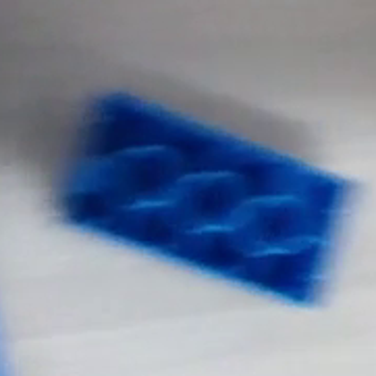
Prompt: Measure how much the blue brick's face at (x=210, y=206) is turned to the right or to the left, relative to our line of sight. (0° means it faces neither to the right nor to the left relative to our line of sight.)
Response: 10 degrees to the right.

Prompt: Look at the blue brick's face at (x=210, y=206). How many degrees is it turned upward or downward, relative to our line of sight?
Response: 2 degrees downward.

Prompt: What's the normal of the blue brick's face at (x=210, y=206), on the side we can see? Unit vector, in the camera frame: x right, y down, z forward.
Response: x=0.15, y=0.01, z=-0.99

